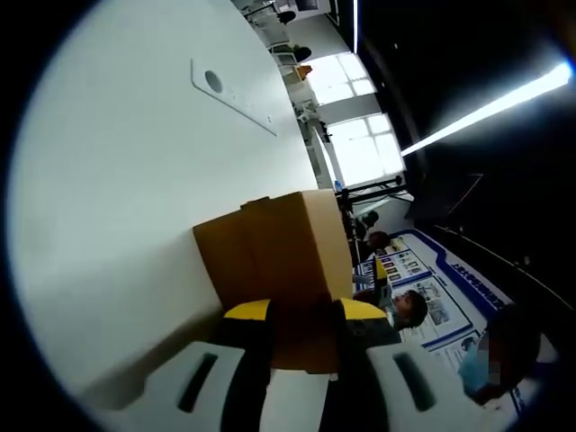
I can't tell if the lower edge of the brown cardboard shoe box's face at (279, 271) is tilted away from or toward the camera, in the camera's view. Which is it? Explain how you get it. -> Normal (right, down, forward): x=-0.28, y=0.08, z=-0.96
Result: Away from the camera.
